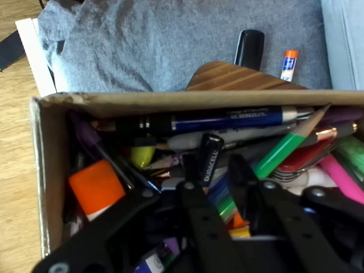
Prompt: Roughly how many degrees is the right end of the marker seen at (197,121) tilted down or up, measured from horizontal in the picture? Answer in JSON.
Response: {"direction": "up", "degrees": 4}

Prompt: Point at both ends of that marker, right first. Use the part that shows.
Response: (313,113) and (92,127)

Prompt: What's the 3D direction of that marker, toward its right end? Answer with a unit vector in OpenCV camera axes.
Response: [1.00, -0.06, -0.02]

